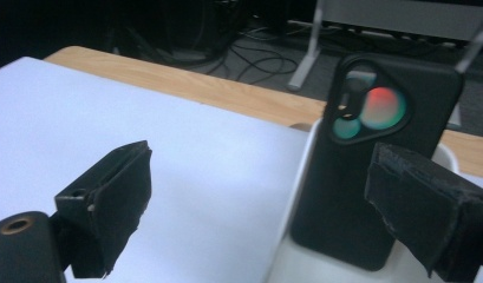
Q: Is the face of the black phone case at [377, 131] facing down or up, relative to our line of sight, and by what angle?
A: 11 deg down
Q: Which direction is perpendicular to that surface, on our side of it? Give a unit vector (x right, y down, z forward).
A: [-0.27, 0.23, -0.94]
